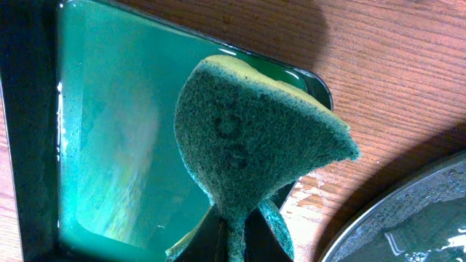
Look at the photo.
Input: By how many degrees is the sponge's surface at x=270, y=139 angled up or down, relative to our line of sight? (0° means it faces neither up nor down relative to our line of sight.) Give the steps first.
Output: Normal (right, down, forward): x=0.01, y=0.20, z=-0.98
Result: Down by 14 deg.
